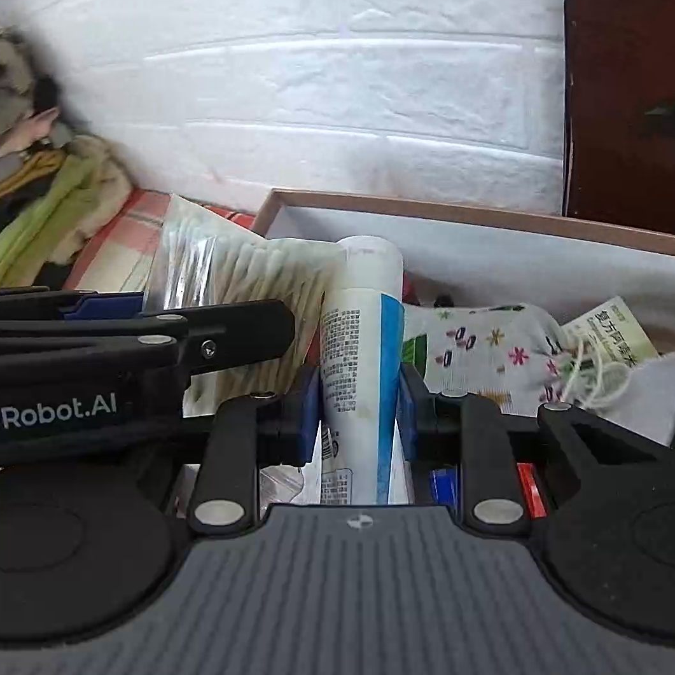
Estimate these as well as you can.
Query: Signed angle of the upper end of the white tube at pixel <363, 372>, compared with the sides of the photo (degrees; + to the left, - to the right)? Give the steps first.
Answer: Ends: upper <370, 236>; lower <355, 506>
Result: -3
